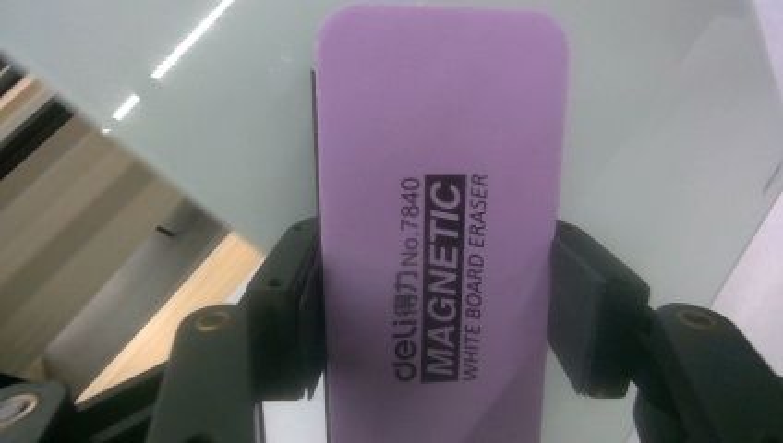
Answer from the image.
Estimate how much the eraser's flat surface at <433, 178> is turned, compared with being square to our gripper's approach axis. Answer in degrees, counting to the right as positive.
3
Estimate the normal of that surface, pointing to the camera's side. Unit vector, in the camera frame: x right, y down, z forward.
(0.05, 0.17, -0.98)
